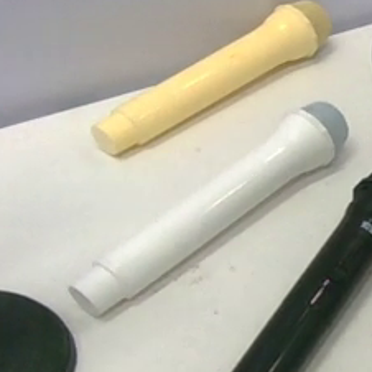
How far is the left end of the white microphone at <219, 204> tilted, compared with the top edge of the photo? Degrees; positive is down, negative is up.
36
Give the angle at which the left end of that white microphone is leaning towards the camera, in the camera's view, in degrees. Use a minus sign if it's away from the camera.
24
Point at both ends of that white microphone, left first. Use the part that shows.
<80, 304> and <342, 115>
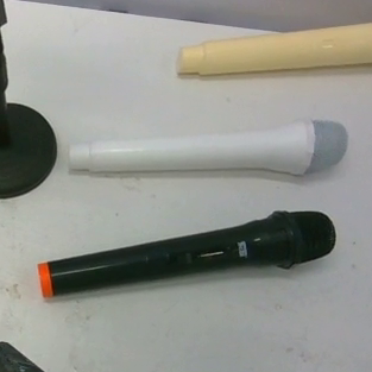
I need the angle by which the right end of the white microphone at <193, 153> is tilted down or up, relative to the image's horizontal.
up by 2°
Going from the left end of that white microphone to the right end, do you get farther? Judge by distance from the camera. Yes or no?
yes
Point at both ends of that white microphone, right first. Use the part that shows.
<347, 146> and <69, 158>
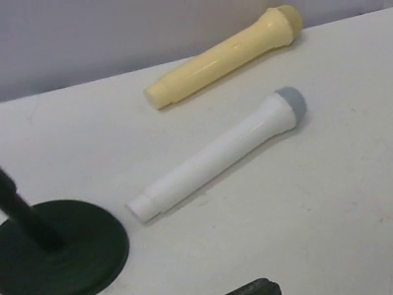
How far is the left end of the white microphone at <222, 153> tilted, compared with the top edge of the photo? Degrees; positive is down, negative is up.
36
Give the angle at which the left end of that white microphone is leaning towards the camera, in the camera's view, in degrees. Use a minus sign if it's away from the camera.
15
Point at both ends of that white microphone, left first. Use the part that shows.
<136, 217> and <302, 95>
